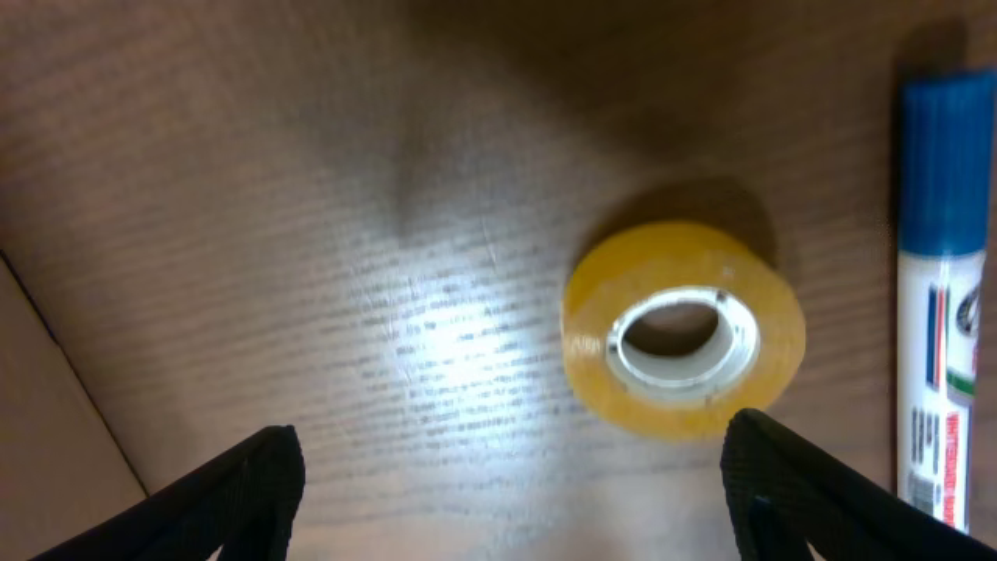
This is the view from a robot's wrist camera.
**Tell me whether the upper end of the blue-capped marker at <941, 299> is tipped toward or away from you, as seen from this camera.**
toward

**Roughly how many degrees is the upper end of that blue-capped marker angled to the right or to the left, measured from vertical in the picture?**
right by 3 deg

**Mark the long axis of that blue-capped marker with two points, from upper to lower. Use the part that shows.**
<956, 74> and <928, 522>

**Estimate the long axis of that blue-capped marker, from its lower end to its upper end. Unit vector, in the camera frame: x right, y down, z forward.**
x=-0.26, y=-0.89, z=-0.37

